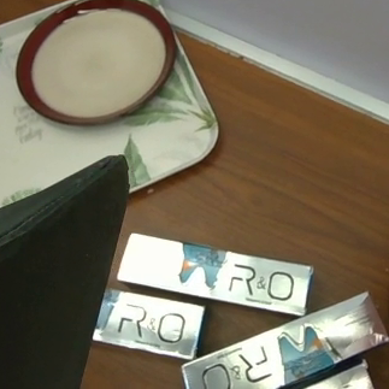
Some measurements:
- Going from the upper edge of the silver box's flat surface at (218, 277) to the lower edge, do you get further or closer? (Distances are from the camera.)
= Closer
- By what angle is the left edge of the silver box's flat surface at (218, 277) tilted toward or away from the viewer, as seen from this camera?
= Away from the viewer by 7°
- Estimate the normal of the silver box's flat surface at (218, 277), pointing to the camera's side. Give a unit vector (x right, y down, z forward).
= [-0.16, -0.34, -0.93]
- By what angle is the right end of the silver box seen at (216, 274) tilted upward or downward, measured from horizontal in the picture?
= Downward by 12°
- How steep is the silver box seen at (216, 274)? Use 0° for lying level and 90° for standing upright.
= 2°
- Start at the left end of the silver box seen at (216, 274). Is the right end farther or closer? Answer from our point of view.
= Closer
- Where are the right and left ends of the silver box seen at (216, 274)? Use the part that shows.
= (309, 294) and (123, 254)
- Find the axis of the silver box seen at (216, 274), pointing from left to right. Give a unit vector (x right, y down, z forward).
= [0.95, 0.19, -0.24]
